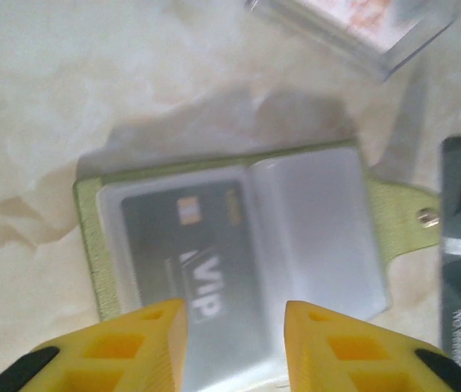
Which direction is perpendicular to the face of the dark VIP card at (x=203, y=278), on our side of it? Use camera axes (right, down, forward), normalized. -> (0.36, -0.06, -0.93)
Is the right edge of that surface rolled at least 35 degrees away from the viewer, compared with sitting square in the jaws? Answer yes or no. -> no
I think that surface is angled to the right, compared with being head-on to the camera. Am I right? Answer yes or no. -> yes
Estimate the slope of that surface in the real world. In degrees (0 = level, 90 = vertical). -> 4 degrees
